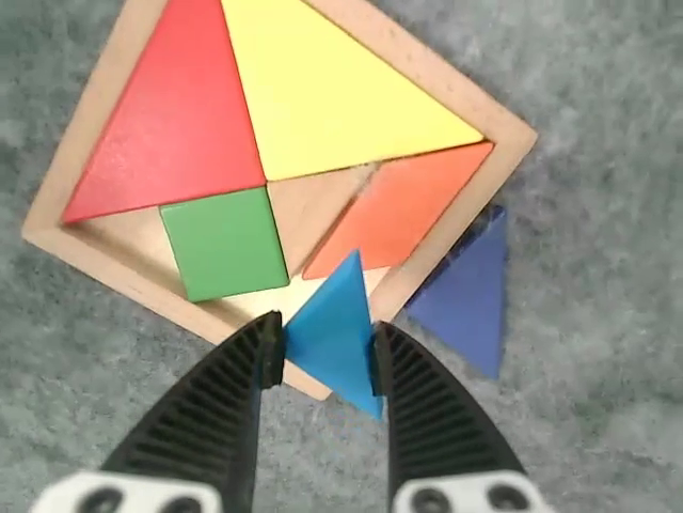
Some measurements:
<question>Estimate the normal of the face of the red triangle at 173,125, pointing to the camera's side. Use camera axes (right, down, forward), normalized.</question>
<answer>x=-0.02, y=0.34, z=-0.94</answer>
